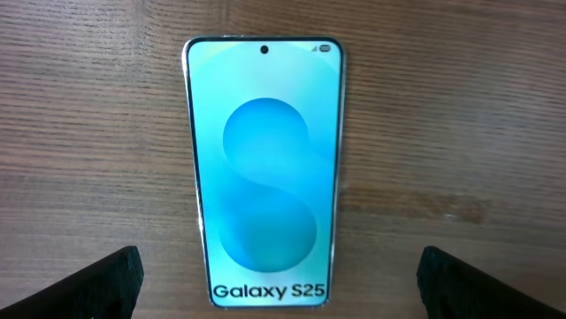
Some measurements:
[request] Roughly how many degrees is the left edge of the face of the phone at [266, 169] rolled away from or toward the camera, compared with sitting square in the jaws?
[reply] 2 deg toward the camera
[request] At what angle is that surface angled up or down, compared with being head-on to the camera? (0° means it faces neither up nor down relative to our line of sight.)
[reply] 19 deg down
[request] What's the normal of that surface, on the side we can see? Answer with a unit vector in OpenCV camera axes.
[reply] x=0.03, y=0.30, z=-0.95
